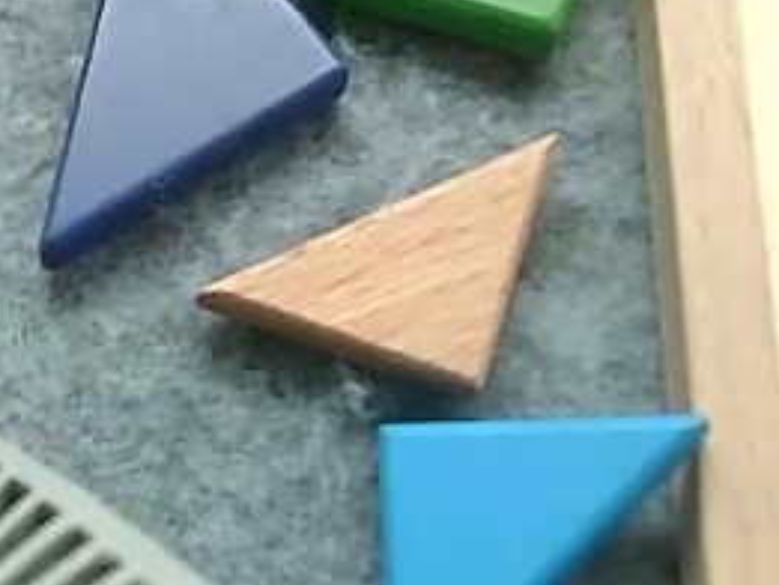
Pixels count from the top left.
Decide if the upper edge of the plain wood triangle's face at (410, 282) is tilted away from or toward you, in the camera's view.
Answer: Away from me
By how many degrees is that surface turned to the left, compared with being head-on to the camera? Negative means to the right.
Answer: -8
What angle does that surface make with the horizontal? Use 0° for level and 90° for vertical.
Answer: 0 degrees
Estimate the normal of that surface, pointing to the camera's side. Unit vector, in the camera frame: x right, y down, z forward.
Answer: [0.12, -0.30, -0.95]
